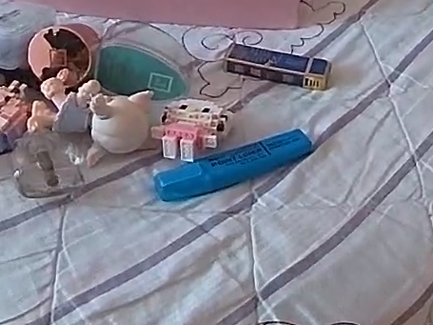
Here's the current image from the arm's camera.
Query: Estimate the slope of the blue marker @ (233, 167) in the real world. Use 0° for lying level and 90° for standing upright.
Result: 0 degrees
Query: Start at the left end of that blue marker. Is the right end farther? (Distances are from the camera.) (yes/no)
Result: yes
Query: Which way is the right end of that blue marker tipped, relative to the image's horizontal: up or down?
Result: up
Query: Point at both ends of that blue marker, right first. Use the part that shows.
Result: (309, 138) and (155, 191)
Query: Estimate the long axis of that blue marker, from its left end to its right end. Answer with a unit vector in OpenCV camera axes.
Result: (0.91, -0.32, 0.29)
